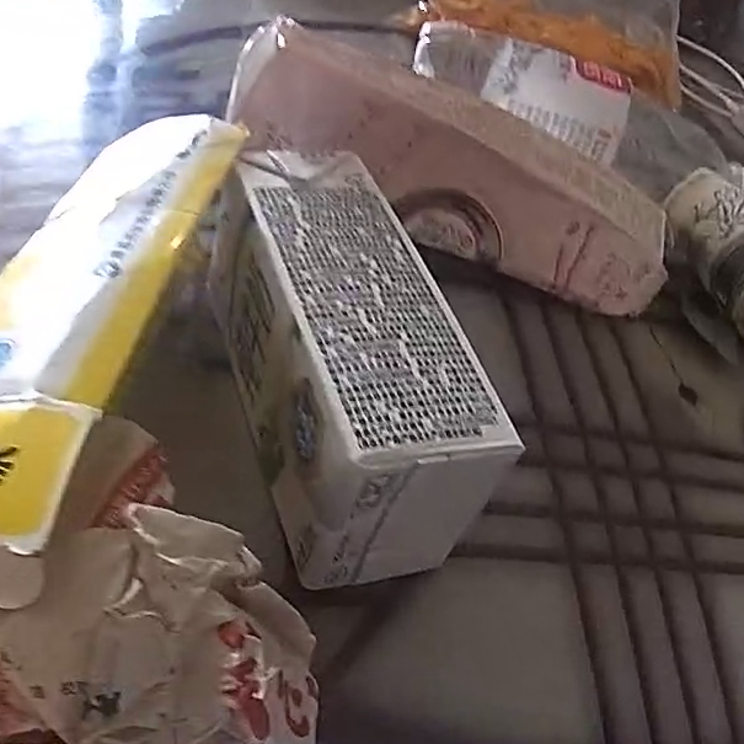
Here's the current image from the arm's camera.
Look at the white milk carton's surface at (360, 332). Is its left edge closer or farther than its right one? Closer
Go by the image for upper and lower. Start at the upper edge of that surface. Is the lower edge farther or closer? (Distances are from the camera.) Closer
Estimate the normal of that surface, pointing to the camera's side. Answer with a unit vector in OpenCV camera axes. (0.25, -0.67, -0.70)
